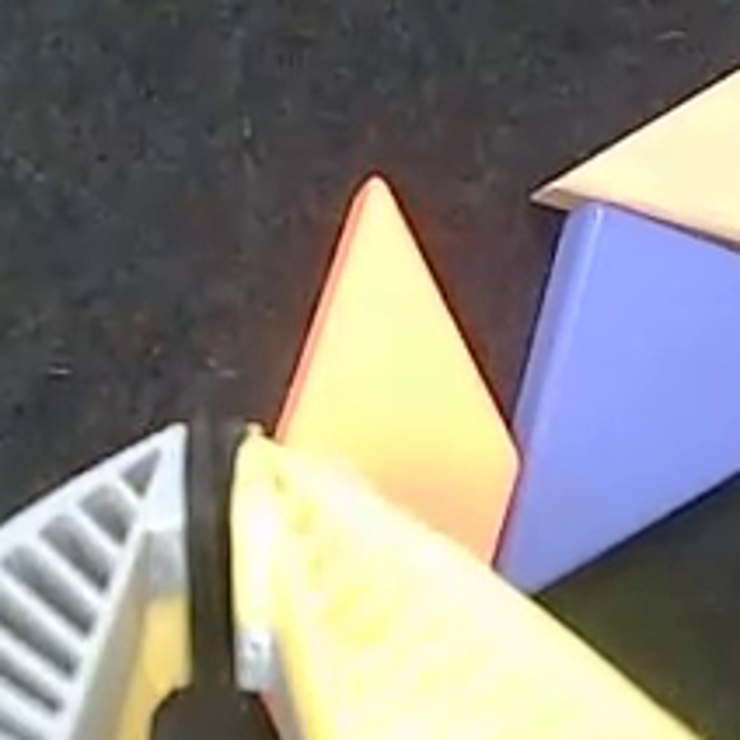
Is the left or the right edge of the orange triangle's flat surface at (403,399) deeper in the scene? the right edge
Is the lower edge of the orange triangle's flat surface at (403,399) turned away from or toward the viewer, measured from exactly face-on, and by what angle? toward the viewer by 6°
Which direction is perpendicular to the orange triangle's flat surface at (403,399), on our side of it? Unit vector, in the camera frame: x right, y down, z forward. x=0.21, y=-0.12, z=-0.97
